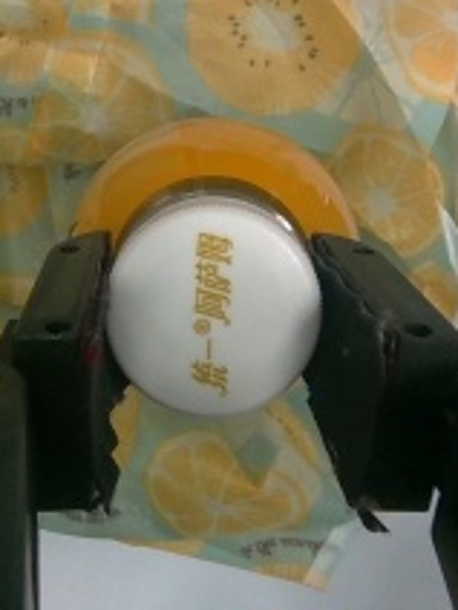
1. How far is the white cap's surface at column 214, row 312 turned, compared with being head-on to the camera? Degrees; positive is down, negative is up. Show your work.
Normal (right, down, forward): [0.04, 0.26, -0.97]
Result: 16
